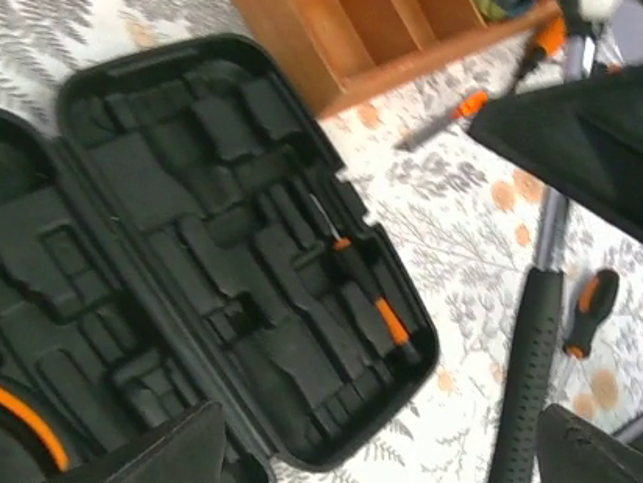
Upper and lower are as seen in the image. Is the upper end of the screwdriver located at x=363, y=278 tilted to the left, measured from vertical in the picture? Yes
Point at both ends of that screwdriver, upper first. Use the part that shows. x=309, y=194 and x=416, y=359
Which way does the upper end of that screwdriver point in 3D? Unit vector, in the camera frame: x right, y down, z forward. x=-0.55, y=-0.84, z=0.06
